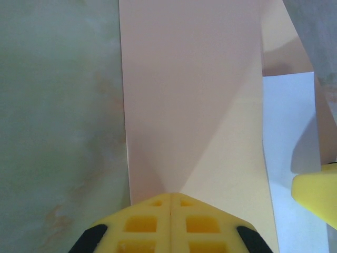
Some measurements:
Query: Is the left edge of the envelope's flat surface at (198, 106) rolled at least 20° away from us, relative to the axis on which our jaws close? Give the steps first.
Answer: Normal (right, down, forward): (0.55, -0.08, -0.83)
Line between the fingertips: (1.00, 0.01, -0.02)
Result: No.
